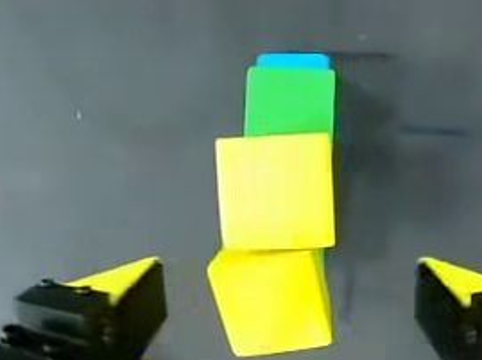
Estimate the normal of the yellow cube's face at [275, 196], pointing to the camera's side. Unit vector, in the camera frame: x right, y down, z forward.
[-0.23, 0.09, -0.97]

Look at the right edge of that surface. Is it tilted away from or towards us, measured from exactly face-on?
towards

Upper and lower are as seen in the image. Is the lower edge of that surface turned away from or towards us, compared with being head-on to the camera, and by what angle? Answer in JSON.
{"direction": "away", "degrees": 8}

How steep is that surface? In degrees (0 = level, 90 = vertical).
1°

